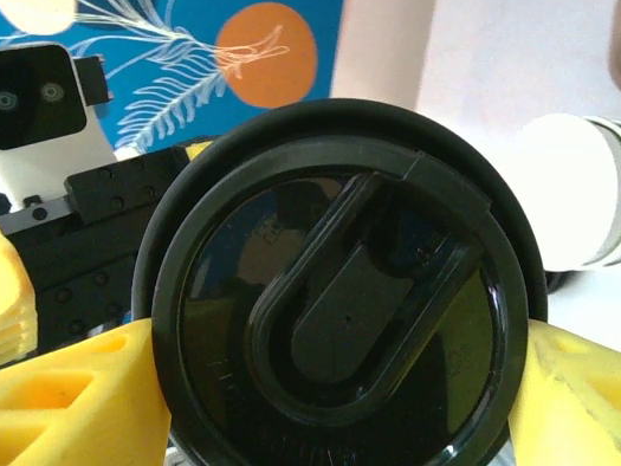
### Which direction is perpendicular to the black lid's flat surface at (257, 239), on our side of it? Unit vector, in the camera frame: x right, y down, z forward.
[-0.06, 0.07, -1.00]

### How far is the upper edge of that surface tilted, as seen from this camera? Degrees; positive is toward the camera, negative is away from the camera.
5

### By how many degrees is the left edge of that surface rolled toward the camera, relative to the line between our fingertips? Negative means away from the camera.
0

